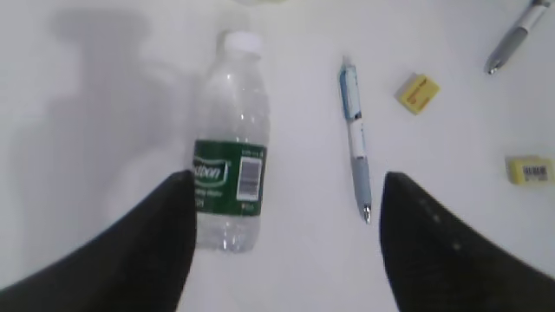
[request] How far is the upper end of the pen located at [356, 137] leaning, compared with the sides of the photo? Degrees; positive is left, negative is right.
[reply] 7
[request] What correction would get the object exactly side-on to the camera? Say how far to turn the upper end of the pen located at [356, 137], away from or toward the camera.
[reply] Turn it toward the camera by 5°.
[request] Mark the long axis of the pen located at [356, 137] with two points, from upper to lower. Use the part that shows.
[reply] [346, 57] and [367, 223]
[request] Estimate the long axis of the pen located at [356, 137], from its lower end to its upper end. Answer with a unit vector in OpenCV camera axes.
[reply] [-0.09, -0.99, 0.05]
